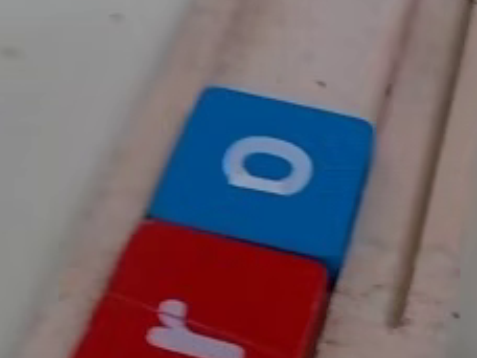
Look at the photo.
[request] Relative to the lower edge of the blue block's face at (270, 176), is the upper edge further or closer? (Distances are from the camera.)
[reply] further
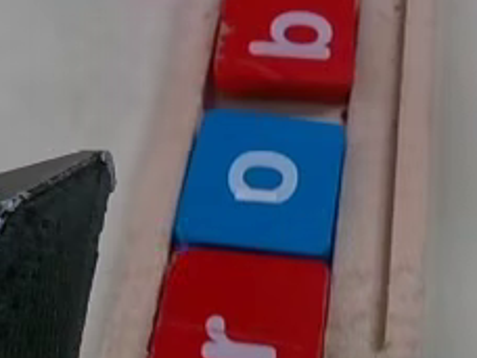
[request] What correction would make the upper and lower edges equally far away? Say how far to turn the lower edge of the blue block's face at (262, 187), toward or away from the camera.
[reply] turn it away from the camera by 29 deg
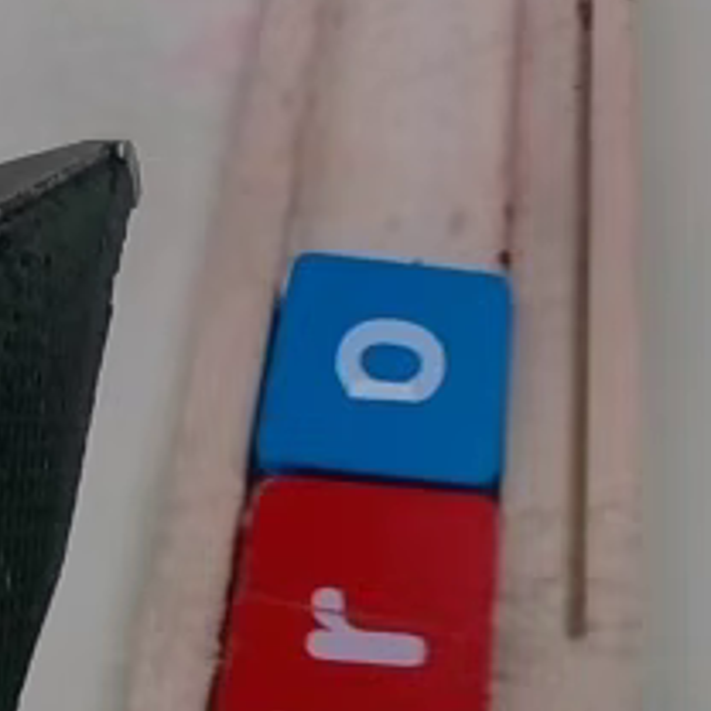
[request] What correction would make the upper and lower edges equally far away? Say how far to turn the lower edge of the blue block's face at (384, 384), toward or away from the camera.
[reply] turn it away from the camera by 24 deg
